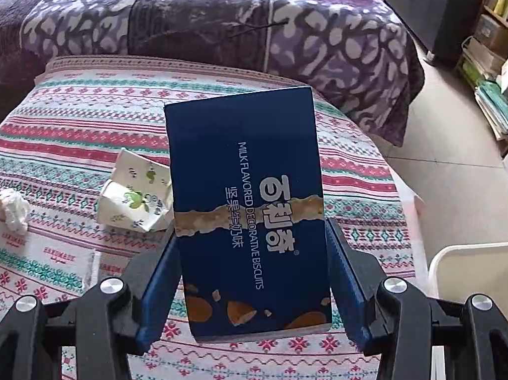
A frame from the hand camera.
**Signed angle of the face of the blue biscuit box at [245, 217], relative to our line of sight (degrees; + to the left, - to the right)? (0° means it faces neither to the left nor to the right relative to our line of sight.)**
3

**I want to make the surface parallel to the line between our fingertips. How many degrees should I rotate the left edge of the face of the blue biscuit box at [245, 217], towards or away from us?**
Turn it towards us by 2 degrees

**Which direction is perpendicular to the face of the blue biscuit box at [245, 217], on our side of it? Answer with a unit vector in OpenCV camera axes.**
x=-0.02, y=0.04, z=-1.00

